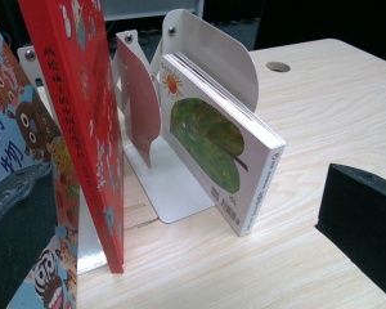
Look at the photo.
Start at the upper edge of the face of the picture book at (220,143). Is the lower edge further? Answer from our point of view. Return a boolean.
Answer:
true
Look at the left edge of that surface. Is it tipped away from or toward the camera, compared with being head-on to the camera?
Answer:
away
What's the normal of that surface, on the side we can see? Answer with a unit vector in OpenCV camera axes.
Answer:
[-0.85, 0.34, -0.41]
